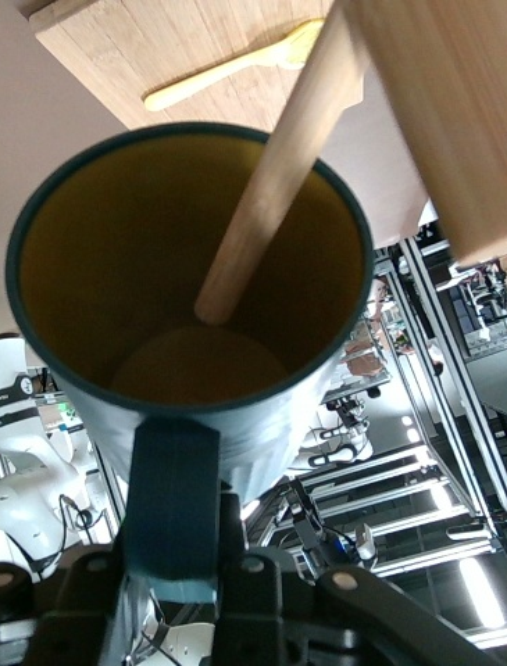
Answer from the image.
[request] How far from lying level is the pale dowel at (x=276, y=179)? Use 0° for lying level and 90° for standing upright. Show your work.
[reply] Ends: upper (x=361, y=9); lower (x=205, y=322)
Axis, lower to upper (right, down, forward): (0.32, -0.49, -0.81)
Up: (0.34, 0.93, -0.11)
Result: 15°
